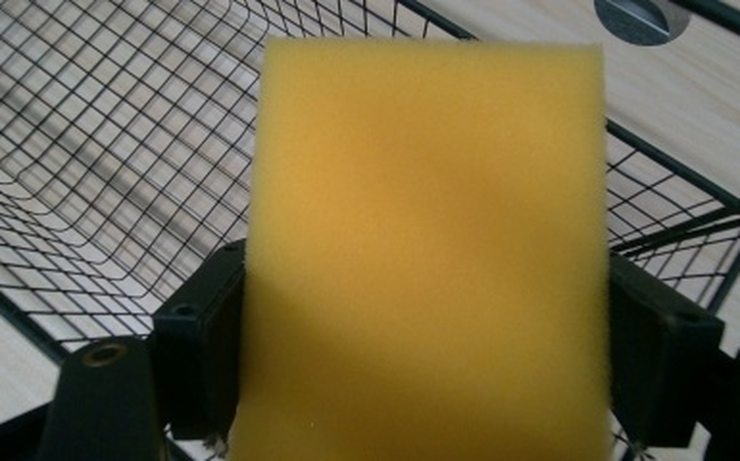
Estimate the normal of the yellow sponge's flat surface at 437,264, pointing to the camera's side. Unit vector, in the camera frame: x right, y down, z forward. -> [-0.03, -0.03, -1.00]
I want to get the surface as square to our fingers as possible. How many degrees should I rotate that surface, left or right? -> turn it 2 deg right
